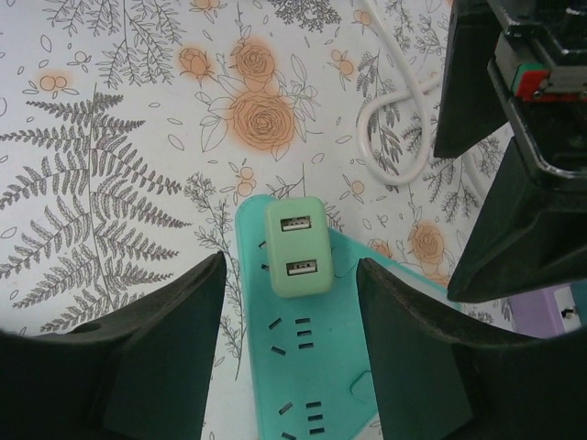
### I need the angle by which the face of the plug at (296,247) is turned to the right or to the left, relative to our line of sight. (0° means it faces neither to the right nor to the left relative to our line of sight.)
Right by 6 degrees.

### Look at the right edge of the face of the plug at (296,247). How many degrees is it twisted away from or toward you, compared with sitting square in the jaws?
Away by 5 degrees.

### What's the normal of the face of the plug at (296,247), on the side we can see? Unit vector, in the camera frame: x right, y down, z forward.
[0.09, -0.17, -0.98]

